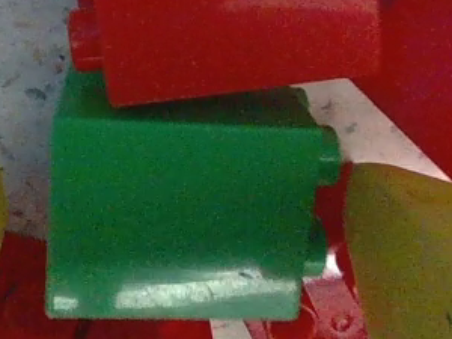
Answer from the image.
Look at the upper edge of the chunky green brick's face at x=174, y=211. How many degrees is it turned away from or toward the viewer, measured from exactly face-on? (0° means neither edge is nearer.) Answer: 33 degrees toward
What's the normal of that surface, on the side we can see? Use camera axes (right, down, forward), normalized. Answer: (0.15, 0.49, -0.86)
